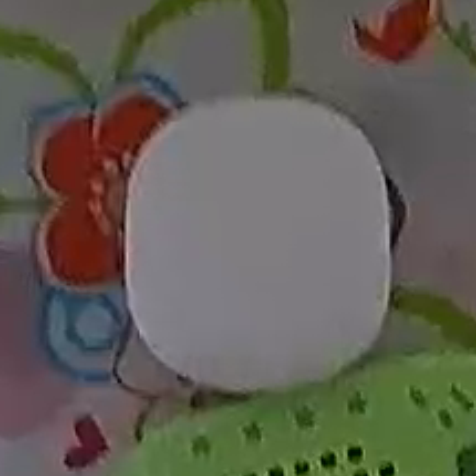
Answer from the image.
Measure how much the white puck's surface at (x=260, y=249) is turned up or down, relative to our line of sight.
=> Up by 4 degrees
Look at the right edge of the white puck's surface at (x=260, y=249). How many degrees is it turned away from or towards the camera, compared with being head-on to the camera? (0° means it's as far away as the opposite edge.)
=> Away from the camera by 1 degree
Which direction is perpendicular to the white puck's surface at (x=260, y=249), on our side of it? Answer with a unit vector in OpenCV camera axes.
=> (0.00, -0.08, -1.00)
